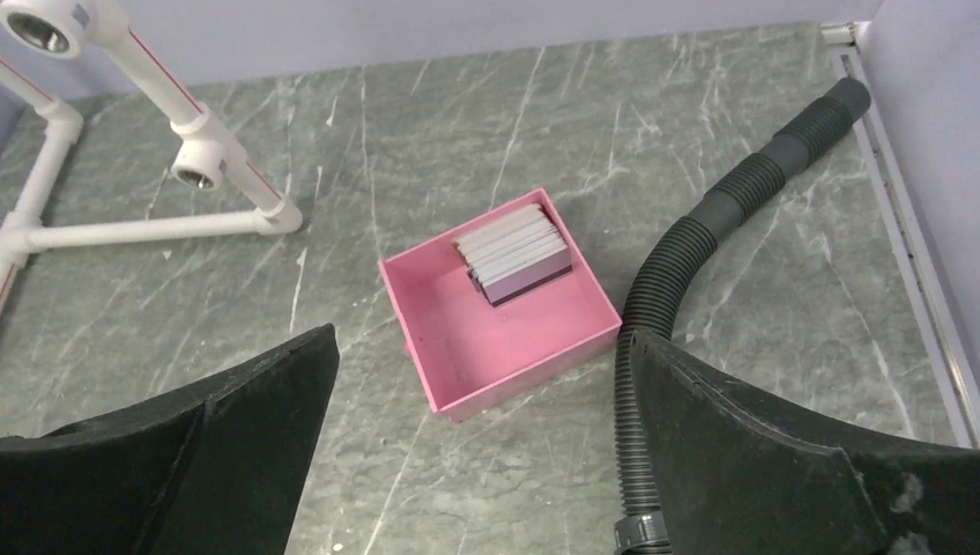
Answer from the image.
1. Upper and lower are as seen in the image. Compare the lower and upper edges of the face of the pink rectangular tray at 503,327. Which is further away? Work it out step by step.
Normal (right, down, forward): [-0.16, -0.38, -0.91]
Result: Upper
